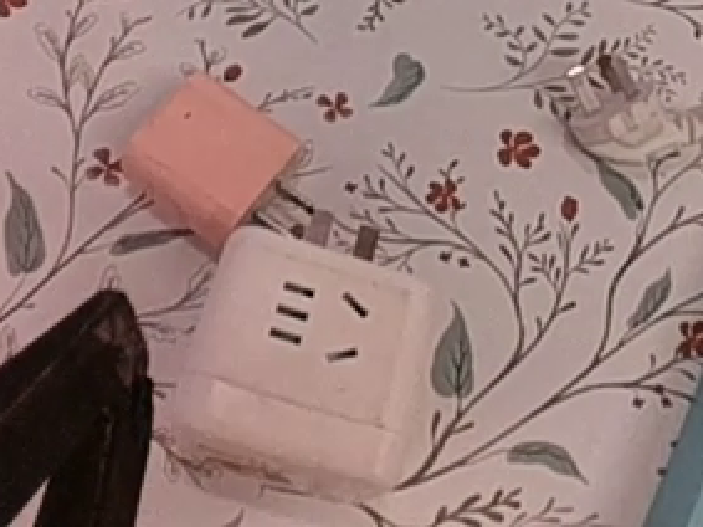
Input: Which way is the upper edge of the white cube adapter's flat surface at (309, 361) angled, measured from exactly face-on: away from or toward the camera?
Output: away from the camera
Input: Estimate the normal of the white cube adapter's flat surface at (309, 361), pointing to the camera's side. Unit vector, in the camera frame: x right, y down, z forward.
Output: x=0.16, y=-0.33, z=-0.93
